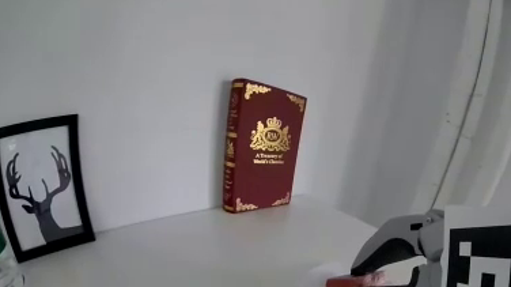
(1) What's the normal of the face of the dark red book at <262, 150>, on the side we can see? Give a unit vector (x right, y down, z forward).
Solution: [0.52, 0.12, -0.85]
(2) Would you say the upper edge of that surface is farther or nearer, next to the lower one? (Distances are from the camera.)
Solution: nearer
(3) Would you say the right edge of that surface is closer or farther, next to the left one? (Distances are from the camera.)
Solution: farther
